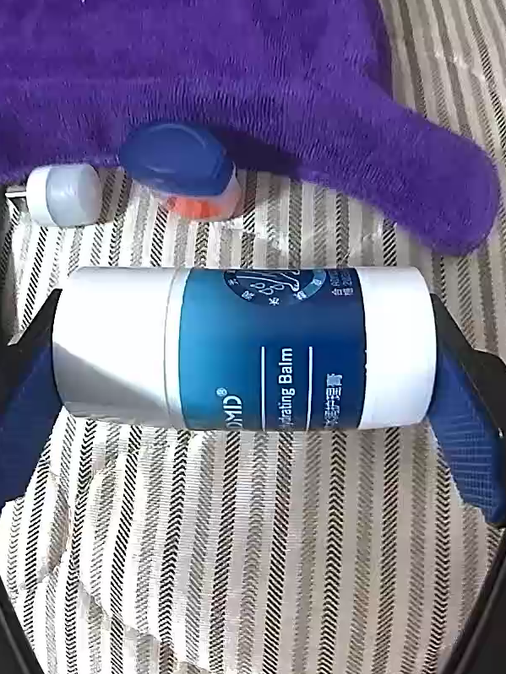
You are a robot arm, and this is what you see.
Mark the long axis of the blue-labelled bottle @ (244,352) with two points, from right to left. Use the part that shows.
(436,347) and (53,339)
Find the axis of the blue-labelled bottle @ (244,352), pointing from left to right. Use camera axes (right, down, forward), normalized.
(1.00, 0.02, -0.06)
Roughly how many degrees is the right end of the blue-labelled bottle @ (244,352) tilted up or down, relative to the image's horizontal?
1° down
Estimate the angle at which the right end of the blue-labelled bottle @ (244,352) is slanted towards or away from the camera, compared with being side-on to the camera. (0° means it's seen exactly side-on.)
5° towards the camera
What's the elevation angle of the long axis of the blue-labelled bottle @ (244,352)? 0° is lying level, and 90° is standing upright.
5°
